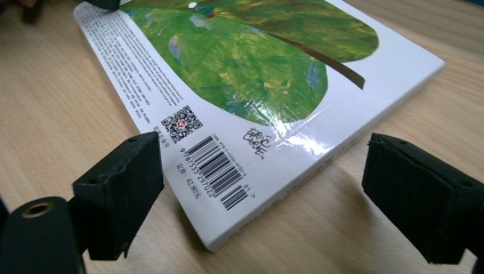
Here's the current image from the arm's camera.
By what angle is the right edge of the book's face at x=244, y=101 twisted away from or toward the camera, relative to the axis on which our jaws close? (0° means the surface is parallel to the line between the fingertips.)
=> Toward the camera by 7°
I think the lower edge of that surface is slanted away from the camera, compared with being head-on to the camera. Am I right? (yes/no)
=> No
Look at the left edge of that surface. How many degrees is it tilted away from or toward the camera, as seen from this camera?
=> Away from the camera by 7°
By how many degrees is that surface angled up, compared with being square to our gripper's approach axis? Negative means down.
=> 44
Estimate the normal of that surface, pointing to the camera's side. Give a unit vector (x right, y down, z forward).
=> [-0.11, -0.44, -0.89]
